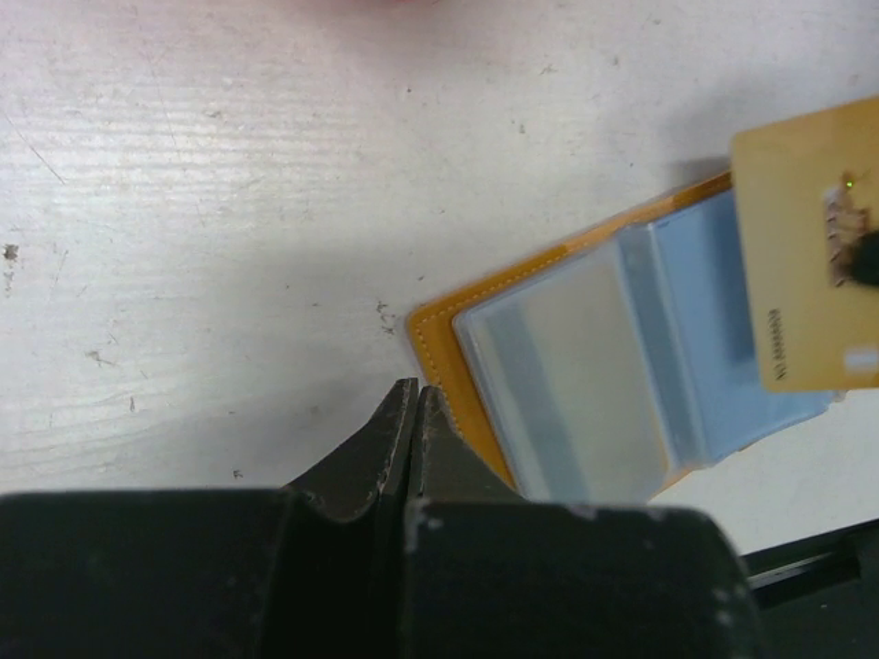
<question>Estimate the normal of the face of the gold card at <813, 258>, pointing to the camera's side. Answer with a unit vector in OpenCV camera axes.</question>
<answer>(-0.52, 0.37, -0.77)</answer>
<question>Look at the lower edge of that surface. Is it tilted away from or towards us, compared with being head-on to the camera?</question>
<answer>away</answer>
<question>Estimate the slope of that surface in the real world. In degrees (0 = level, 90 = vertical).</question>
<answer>51 degrees</answer>
